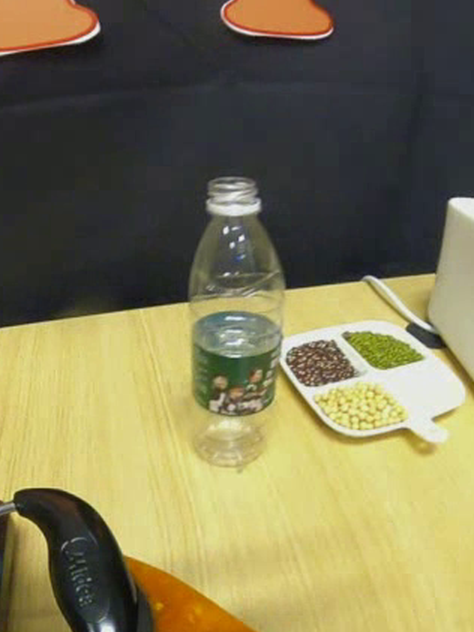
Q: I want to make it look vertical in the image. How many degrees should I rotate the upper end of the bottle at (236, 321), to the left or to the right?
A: 0 degrees.
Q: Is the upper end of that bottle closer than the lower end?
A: Yes.
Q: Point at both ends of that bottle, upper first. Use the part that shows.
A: (229, 177) and (227, 465)
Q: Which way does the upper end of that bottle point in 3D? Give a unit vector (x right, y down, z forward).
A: (0.01, -0.93, -0.37)
